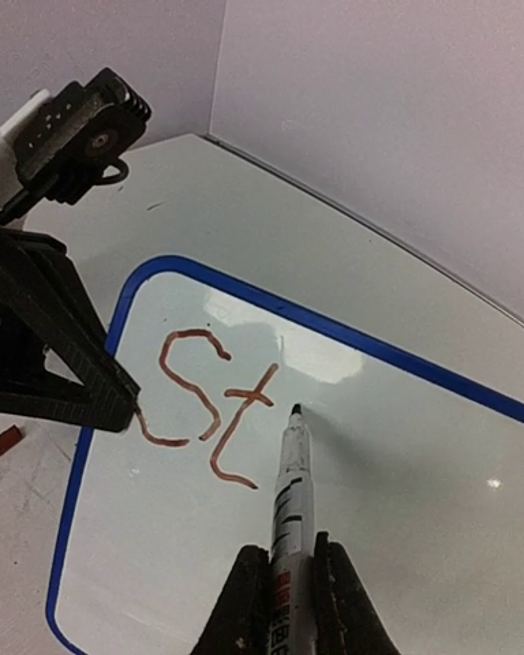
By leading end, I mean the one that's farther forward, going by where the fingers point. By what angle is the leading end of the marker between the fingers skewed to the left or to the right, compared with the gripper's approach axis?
2° right
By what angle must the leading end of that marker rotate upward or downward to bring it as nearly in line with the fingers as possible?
Turn it 6° up
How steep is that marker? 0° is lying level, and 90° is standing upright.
22°
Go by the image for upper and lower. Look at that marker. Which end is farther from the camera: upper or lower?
Upper
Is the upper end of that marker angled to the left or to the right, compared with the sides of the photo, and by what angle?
2° right
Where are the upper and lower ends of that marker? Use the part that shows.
296,404 and 289,654
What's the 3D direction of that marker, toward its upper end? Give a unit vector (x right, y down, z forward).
[0.08, -0.35, 0.93]
